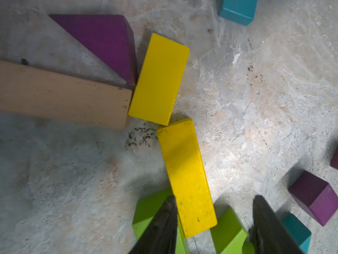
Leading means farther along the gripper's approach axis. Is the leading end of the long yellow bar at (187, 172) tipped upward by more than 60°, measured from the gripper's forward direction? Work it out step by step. Ends: upper (175, 121); lower (201, 232)
Axis, lower to upper (right, down, forward): x=-0.25, y=-0.95, z=-0.17
Fingers: x=0.22, y=-0.55, z=0.80
Result: yes
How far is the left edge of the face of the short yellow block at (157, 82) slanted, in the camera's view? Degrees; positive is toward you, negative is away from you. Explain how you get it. Normal (right, down, forward): x=0.00, y=0.18, z=-0.98
Result: -4
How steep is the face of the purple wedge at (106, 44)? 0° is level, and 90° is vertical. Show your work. Normal (right, down, forward): x=-0.02, y=0.24, z=-0.97
Up: x=0.00, y=0.18, z=-0.98
Result: 4°
